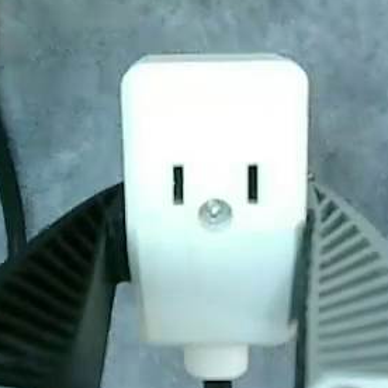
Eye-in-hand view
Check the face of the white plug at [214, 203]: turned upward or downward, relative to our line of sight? Down
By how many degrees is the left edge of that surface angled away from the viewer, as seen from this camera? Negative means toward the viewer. 0
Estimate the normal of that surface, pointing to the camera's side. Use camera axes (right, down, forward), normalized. (-0.02, 0.32, -0.95)
